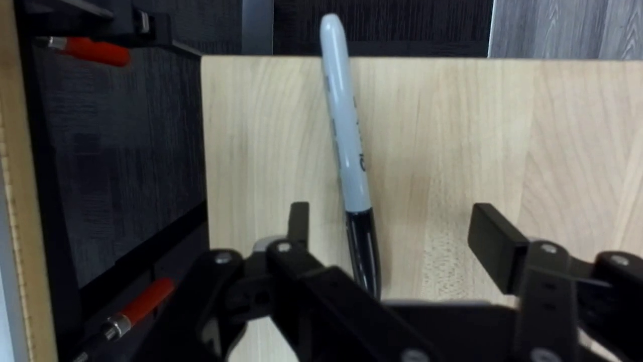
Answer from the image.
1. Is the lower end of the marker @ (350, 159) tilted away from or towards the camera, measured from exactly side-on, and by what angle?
away from the camera by 7°
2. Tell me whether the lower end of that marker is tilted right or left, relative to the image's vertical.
right
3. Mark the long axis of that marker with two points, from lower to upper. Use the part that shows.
(371, 299) and (327, 14)
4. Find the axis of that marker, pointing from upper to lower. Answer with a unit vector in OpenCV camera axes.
[0.16, 0.98, 0.15]
